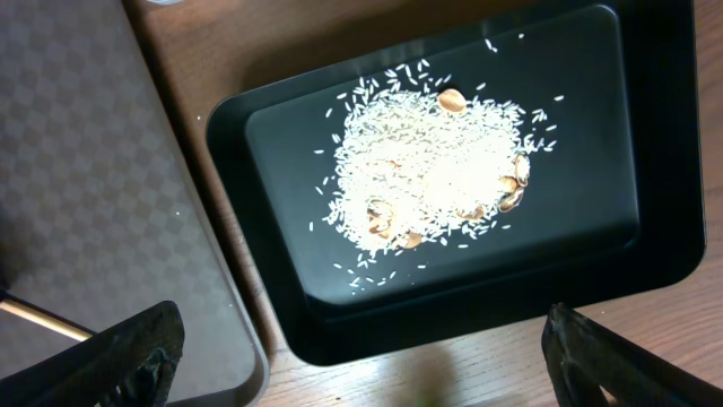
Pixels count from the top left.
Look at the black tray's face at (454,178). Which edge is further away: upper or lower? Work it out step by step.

Normal (right, down, forward): [-0.02, 0.27, -0.96]
Result: The lower edge.

